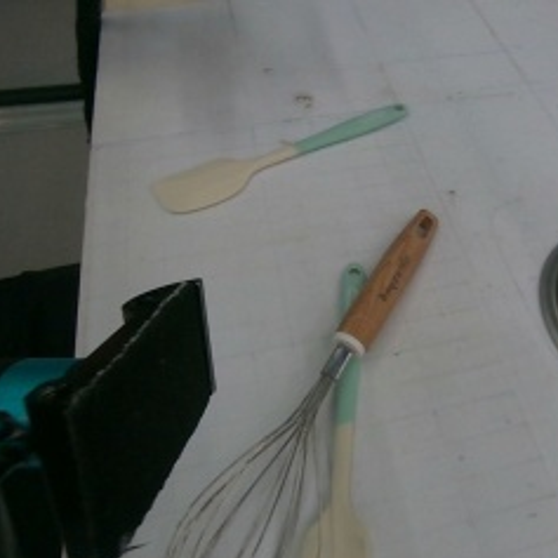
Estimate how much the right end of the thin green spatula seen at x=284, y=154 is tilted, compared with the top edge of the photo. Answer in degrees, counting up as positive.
21
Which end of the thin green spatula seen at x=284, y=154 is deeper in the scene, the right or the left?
right
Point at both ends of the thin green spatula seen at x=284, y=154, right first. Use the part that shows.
x=405, y=107 and x=158, y=203
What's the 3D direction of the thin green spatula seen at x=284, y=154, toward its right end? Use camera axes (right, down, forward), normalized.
[0.88, -0.43, 0.18]
